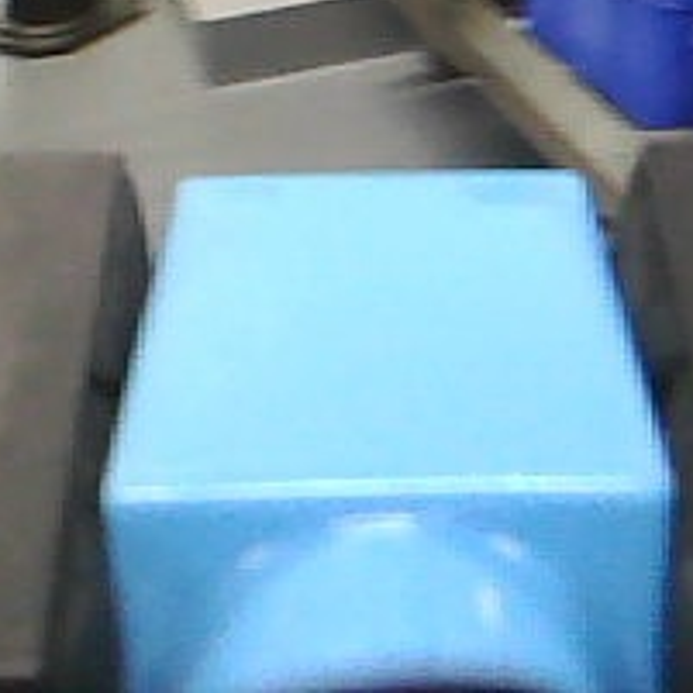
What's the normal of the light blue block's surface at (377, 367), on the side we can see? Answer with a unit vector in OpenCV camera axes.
[0.00, -0.81, -0.59]
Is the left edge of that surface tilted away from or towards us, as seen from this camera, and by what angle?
0°
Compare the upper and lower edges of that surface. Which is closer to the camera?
Lower
